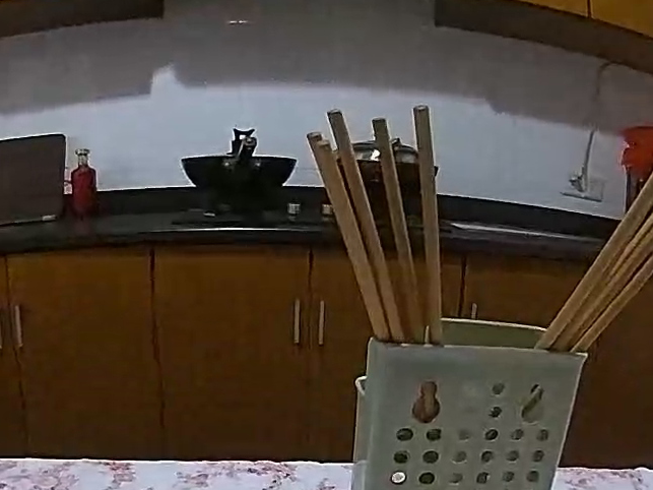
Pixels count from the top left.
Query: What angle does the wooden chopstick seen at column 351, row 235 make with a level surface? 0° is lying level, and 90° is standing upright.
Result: 63°.
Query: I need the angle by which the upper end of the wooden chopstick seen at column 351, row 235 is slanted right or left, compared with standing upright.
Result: 20° left.
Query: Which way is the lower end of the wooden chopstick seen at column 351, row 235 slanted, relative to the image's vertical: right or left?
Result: Right.
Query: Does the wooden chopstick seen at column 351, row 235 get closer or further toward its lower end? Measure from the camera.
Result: Further.
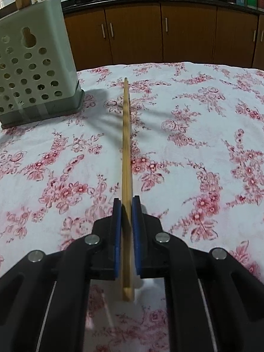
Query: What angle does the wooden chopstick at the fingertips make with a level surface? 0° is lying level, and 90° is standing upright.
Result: 1°.
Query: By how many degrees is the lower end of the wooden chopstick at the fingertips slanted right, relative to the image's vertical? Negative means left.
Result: 0
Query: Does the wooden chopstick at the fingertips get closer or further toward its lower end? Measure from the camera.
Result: Closer.
